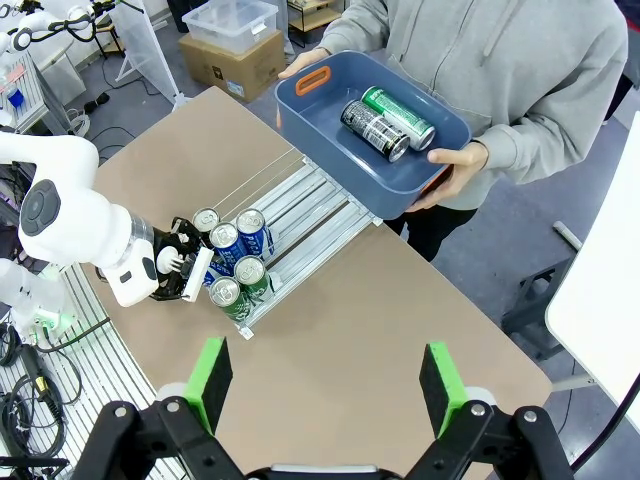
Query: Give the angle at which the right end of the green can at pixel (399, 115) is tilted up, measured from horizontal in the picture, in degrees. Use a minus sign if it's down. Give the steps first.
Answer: Ends: right (431, 141); left (366, 90)
Result: -38
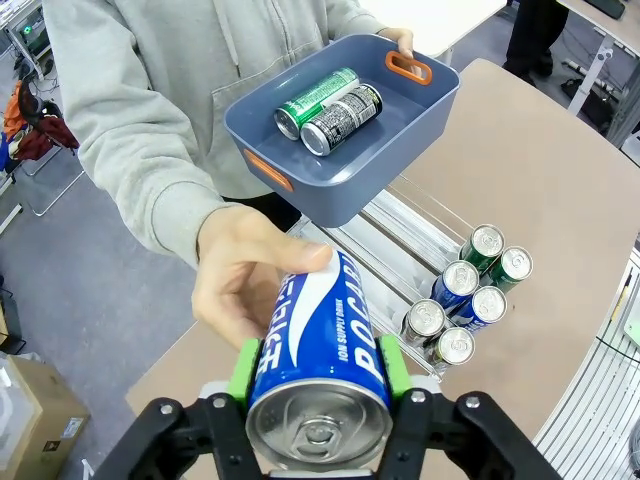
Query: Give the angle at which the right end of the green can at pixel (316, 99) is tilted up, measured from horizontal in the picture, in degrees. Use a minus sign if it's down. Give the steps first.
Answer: Ends: right (355, 72); left (278, 128)
Result: 36
